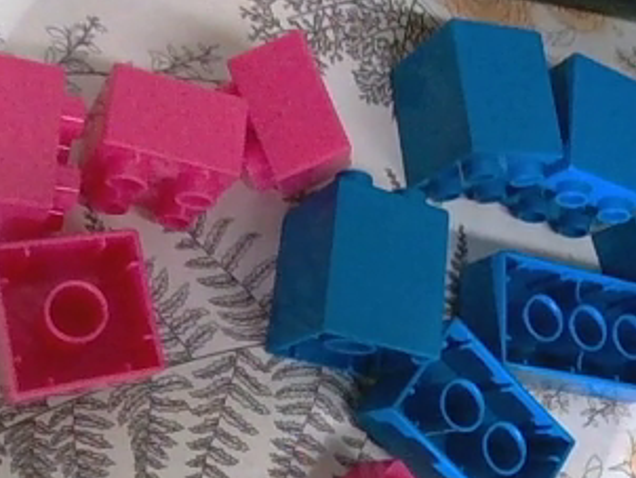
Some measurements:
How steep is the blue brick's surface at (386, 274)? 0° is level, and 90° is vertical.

1 deg

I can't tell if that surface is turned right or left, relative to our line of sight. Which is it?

Right

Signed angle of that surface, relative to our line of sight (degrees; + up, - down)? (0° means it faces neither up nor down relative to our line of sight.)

16

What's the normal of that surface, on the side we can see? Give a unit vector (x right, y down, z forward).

x=0.44, y=-0.28, z=-0.85

